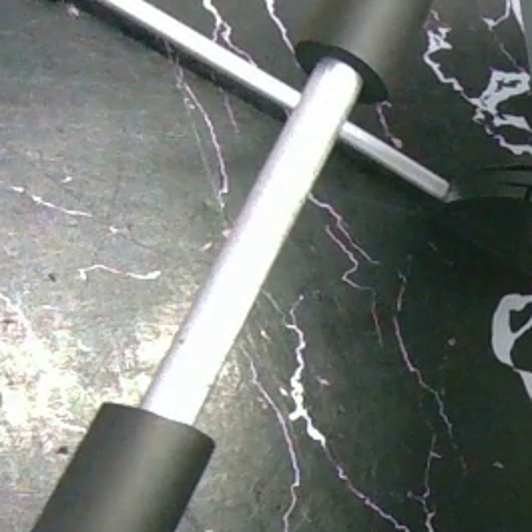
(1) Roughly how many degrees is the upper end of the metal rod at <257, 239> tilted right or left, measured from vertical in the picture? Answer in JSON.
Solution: {"direction": "right", "degrees": 27}
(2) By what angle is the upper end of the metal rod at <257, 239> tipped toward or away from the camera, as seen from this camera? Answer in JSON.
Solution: {"direction": "away", "degrees": 22}
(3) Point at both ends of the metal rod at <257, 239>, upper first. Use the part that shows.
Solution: <347, 65> and <166, 417>
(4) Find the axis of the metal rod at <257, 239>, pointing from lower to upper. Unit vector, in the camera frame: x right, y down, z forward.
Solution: x=0.41, y=-0.84, z=0.35
